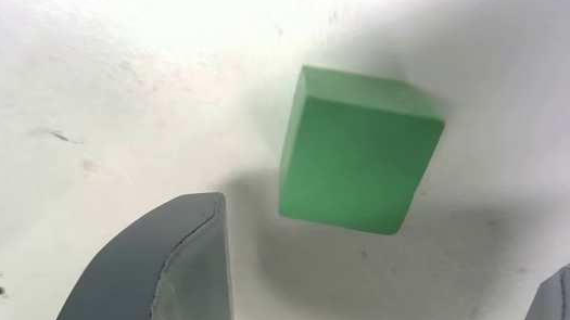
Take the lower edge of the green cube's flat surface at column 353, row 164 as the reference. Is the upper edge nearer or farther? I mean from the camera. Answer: Nearer.
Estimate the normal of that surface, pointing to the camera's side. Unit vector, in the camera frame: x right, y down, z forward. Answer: (0.00, 0.38, -0.92)
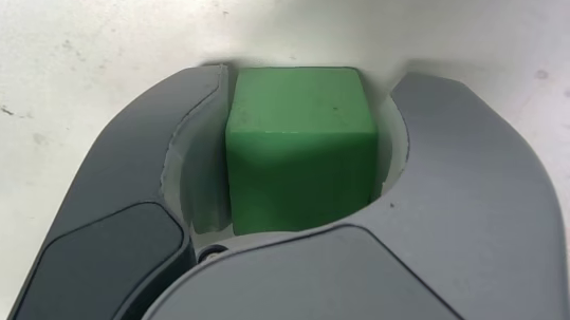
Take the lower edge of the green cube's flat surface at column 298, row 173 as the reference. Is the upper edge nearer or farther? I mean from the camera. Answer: Nearer.
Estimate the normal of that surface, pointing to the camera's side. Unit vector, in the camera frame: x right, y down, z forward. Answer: (0.01, 0.51, -0.86)
